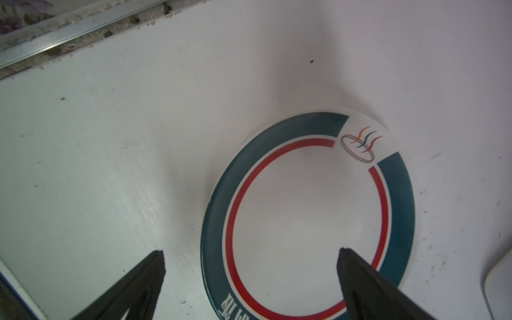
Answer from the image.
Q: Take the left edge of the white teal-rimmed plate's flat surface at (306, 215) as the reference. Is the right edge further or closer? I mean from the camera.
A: further
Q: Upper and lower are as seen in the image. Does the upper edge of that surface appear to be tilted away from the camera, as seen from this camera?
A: no
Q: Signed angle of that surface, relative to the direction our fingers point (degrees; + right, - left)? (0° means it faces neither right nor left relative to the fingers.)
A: 13
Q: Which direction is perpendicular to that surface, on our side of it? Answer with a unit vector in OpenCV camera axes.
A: [0.23, 0.09, -0.97]
